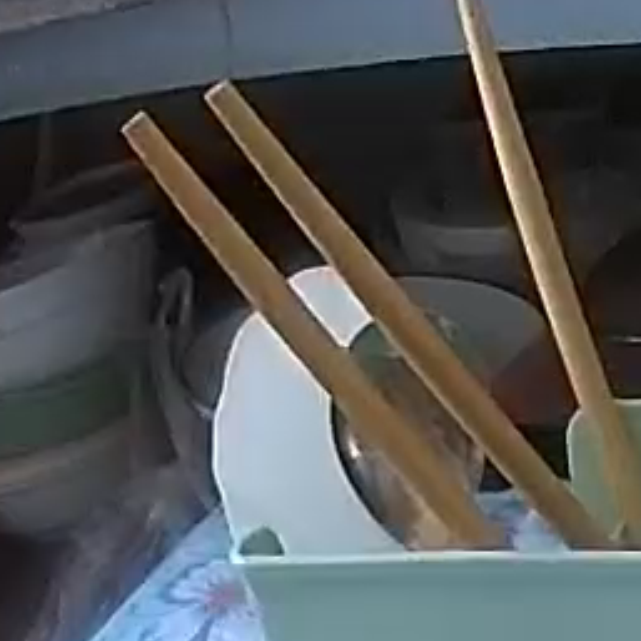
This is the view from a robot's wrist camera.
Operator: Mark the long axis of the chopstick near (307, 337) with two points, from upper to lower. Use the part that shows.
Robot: (129, 117) and (496, 553)
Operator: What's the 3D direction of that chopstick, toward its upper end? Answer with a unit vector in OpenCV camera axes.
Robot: [-0.64, -0.71, -0.29]
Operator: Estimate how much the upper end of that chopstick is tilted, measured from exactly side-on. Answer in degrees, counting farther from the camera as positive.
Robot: -18
